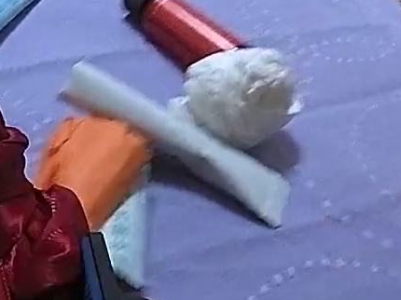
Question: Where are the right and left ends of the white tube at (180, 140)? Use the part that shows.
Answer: (290, 208) and (69, 73)

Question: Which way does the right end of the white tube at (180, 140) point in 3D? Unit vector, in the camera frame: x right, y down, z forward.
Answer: (0.85, 0.51, 0.12)

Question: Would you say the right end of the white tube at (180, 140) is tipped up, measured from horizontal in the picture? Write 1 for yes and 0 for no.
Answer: 0

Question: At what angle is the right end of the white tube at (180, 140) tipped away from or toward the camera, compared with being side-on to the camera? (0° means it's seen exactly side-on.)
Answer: 5 degrees away from the camera.

